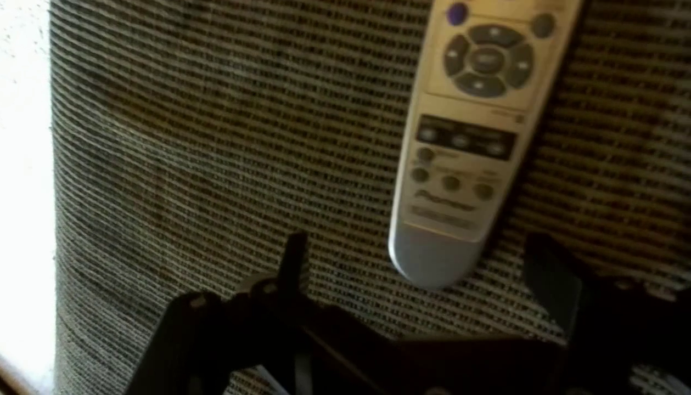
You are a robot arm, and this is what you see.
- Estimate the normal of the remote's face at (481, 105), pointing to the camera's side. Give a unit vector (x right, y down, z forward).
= [-0.34, 0.22, -0.92]
